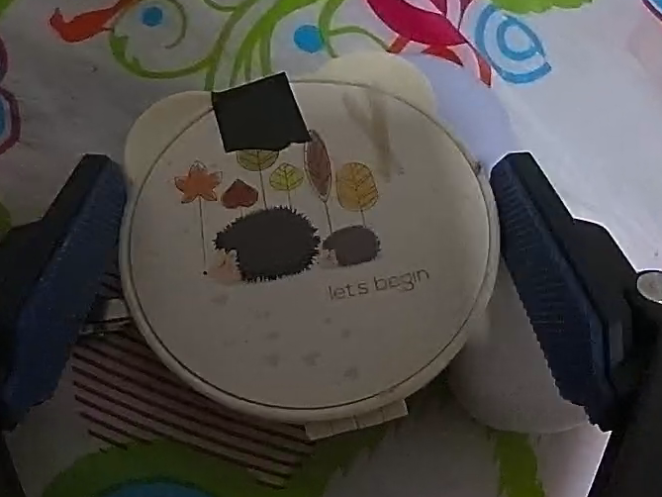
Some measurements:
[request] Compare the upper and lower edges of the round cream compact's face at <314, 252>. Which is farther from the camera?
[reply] the upper edge
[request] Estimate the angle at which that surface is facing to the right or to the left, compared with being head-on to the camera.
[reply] to the left by 5°
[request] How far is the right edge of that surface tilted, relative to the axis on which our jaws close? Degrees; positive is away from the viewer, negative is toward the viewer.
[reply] -5
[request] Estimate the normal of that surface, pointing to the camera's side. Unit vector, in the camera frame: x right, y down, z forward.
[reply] x=-0.05, y=-0.33, z=-0.94
